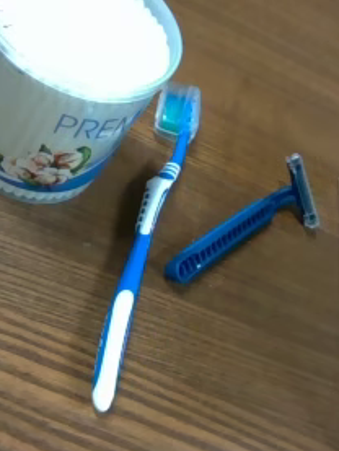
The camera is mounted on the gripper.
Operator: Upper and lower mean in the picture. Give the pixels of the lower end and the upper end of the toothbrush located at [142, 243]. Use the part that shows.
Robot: [91, 408] and [191, 86]
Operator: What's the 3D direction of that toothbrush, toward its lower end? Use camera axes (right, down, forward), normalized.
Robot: x=-0.22, y=0.77, z=-0.60
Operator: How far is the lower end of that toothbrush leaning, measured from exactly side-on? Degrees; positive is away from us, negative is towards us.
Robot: -38
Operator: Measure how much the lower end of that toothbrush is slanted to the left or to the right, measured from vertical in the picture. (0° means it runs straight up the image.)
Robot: left by 17 degrees
